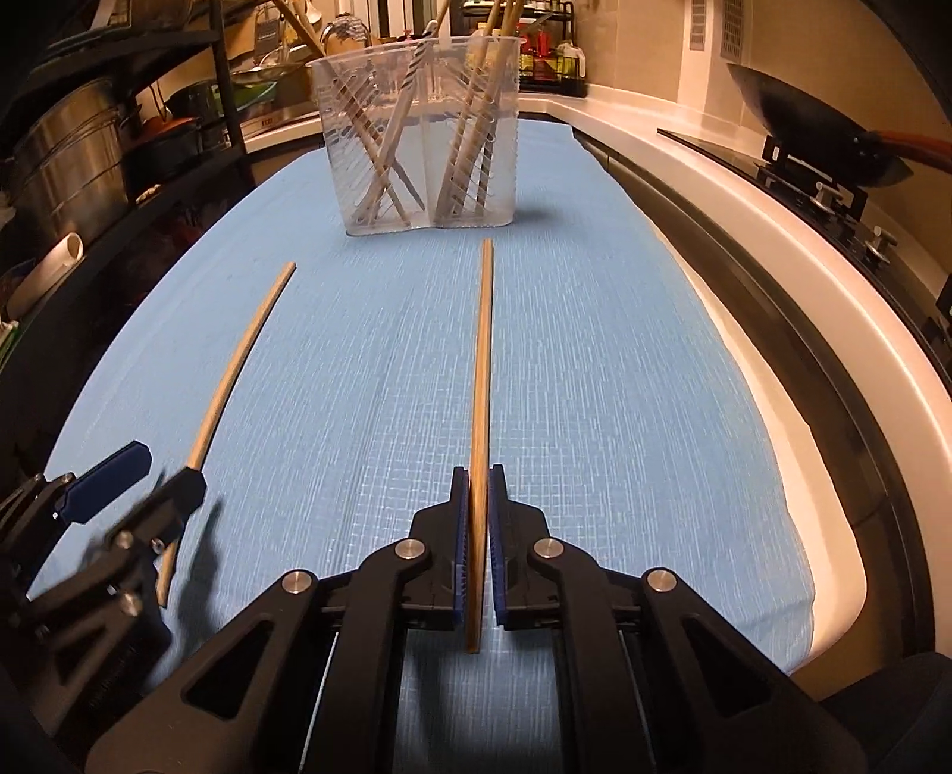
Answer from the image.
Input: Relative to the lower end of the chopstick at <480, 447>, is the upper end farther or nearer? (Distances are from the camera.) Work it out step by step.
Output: Ends: upper <486, 238>; lower <472, 652>
Axis, lower to upper (right, down, forward): [0.04, -0.75, 0.66]
Result: farther
